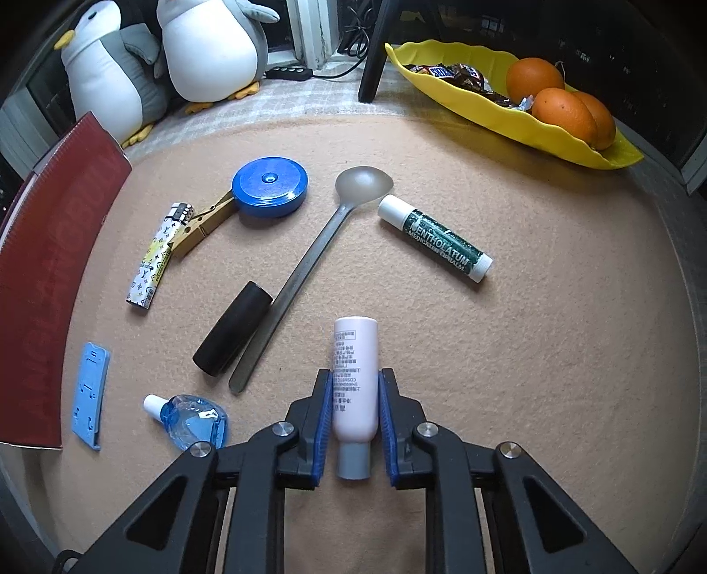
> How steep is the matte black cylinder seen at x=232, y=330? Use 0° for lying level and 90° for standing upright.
2°
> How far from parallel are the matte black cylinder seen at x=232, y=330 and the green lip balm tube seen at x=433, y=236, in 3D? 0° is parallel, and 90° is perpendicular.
87°
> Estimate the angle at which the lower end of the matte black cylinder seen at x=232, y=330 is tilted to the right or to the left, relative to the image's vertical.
37° left
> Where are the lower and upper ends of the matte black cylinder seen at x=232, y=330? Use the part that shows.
x=203, y=371 and x=264, y=290
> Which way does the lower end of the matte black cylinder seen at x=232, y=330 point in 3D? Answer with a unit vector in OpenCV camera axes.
[-0.59, 0.76, -0.27]
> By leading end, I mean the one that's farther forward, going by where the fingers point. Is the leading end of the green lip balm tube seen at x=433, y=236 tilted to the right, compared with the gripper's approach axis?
no
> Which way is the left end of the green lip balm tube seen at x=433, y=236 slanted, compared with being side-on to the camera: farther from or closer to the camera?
farther
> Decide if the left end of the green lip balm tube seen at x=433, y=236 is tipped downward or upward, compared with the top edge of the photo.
up
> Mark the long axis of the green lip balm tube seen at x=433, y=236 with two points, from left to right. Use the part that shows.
x=378, y=203 and x=487, y=273
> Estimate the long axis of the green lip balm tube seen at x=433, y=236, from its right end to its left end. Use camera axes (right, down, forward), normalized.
[-0.77, -0.56, 0.30]
